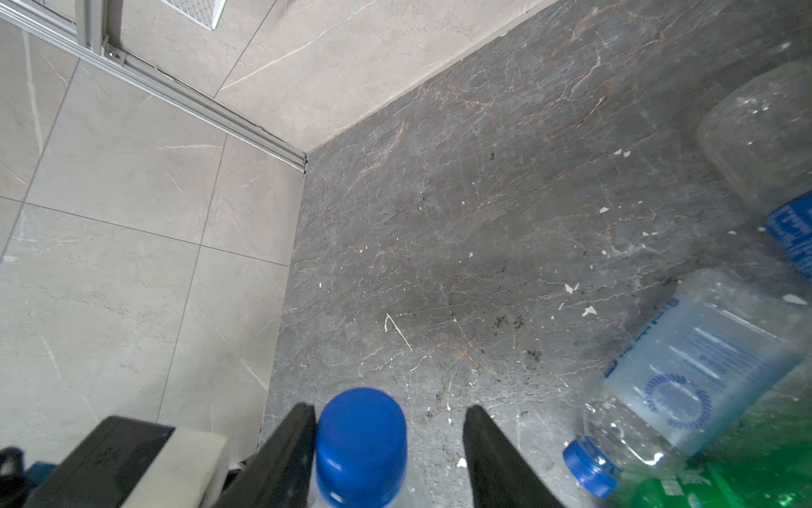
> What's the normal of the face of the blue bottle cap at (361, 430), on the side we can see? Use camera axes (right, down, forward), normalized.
x=0.09, y=-0.82, z=-0.57
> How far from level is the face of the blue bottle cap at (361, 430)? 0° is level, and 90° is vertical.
57 degrees
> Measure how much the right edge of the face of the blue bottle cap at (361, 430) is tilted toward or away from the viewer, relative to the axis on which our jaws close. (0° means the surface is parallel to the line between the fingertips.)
away from the viewer by 3 degrees
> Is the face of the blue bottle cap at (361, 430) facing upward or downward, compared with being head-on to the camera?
upward
